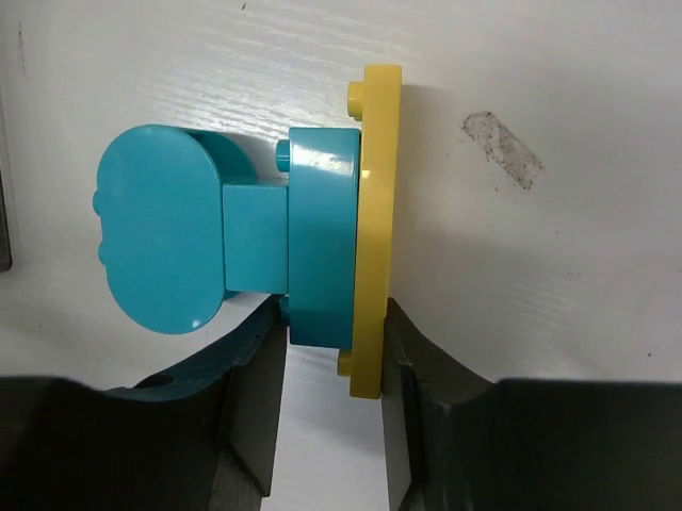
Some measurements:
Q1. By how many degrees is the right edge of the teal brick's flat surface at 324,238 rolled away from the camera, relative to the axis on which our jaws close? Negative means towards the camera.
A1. -5

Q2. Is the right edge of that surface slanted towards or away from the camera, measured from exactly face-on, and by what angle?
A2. 9° towards

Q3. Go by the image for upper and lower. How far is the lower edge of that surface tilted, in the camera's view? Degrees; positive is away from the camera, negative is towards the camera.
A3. 11

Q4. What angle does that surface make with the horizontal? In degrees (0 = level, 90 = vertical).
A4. 3°

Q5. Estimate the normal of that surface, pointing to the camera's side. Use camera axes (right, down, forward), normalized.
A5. (-0.11, 0.22, -0.97)

